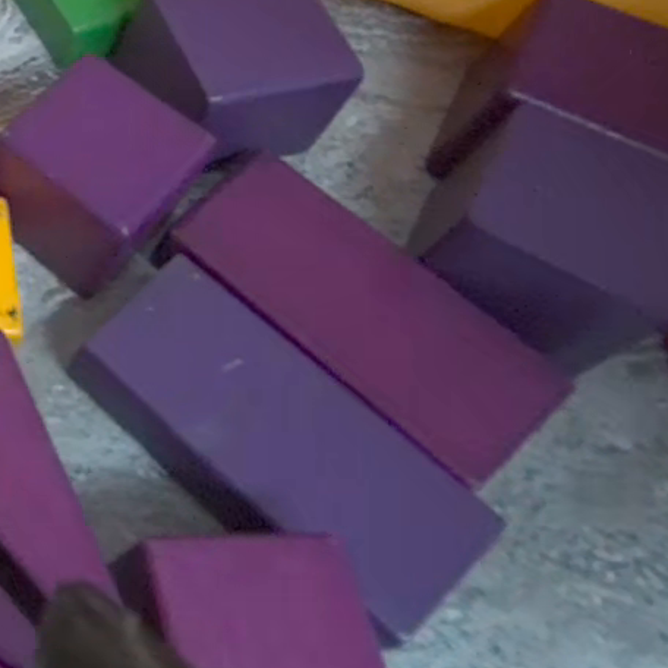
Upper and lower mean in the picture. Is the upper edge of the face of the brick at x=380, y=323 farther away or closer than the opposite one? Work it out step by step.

Normal (right, down, forward): [0.36, -0.36, -0.86]
Result: farther away

